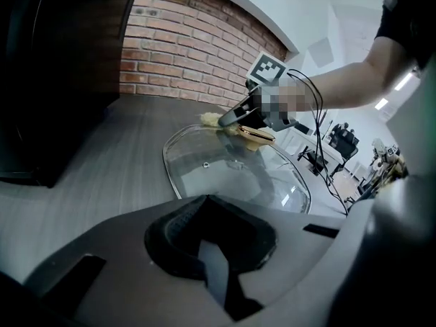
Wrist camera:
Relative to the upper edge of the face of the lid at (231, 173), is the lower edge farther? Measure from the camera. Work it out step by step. Normal (right, down, forward): [0.28, -0.74, -0.61]
Result: nope
